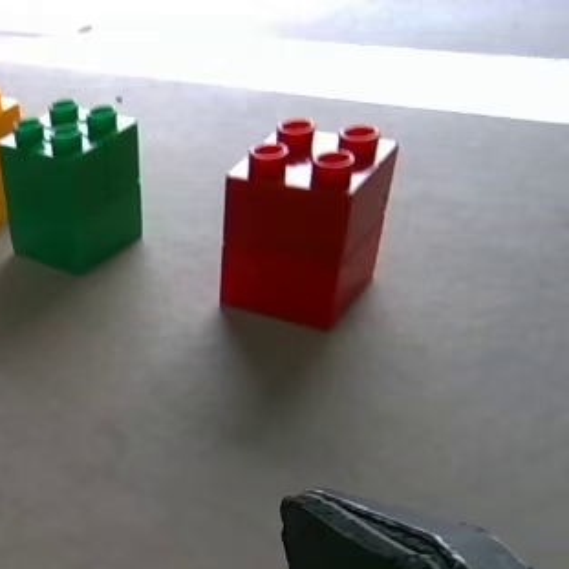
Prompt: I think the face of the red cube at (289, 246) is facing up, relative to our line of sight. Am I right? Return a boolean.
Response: False

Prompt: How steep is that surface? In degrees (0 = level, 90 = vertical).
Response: 86 deg.

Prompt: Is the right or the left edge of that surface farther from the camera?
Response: Left.

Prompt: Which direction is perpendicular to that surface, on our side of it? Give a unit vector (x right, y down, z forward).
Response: x=-0.35, y=0.42, z=-0.84

